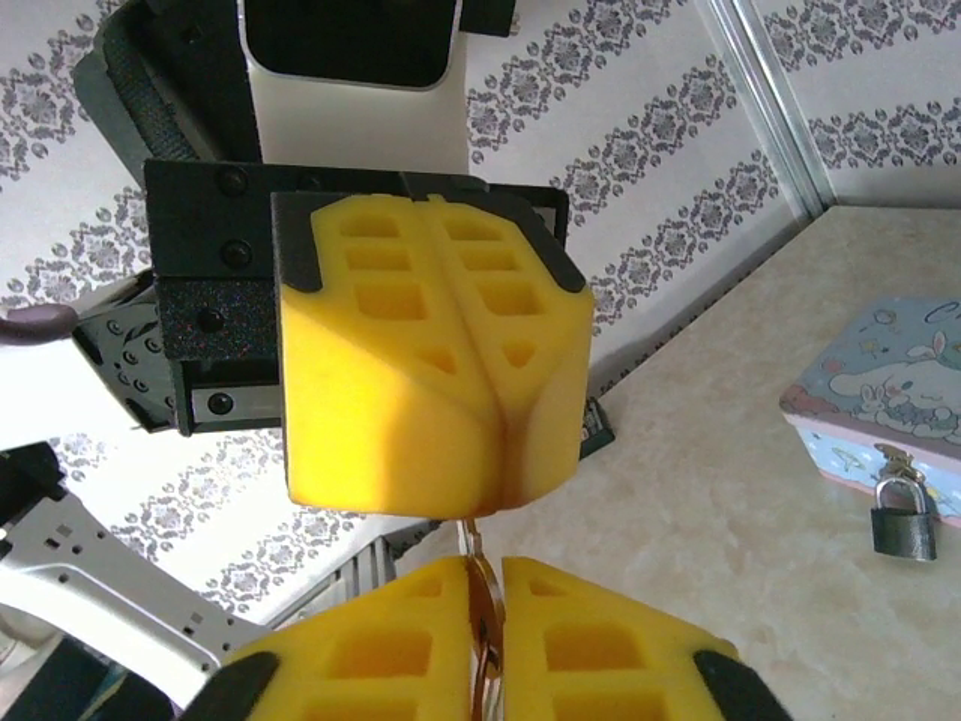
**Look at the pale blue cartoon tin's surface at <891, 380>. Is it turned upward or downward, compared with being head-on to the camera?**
up

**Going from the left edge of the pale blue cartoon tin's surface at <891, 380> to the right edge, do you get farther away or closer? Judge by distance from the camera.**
closer

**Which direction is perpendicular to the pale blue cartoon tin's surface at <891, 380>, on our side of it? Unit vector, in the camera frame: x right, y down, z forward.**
x=-0.59, y=-0.72, z=-0.36

